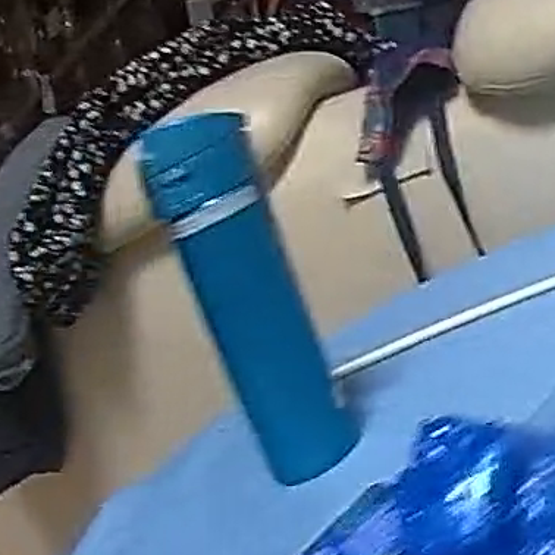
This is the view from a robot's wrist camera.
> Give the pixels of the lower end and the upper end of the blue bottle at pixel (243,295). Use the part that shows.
(321,473) and (181,112)
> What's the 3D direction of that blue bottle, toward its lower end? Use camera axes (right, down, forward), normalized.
x=0.39, y=0.90, z=0.20
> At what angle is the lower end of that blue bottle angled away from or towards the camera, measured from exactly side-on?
Away from the camera by 12 degrees.
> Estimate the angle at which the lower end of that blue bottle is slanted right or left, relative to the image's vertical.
Right by 21 degrees.
